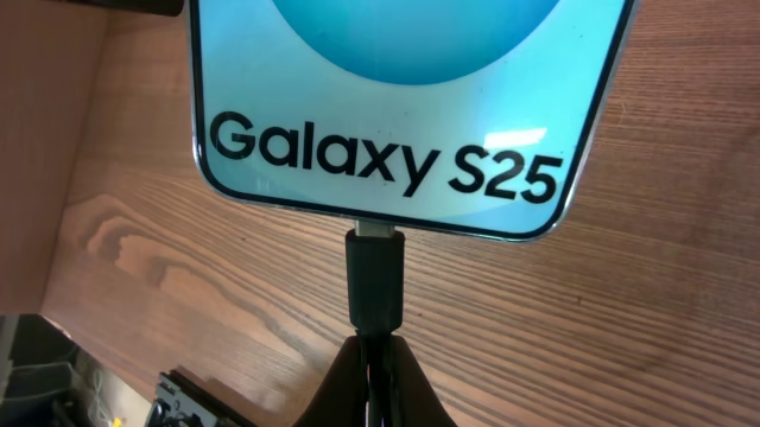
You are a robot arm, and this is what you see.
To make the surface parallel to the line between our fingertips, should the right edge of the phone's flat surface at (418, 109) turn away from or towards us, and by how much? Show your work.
Normal (right, down, forward): x=-0.12, y=0.34, z=-0.93
Line between the fingertips: x=1.00, y=0.01, z=0.00
Result: turn it away from us by 7°
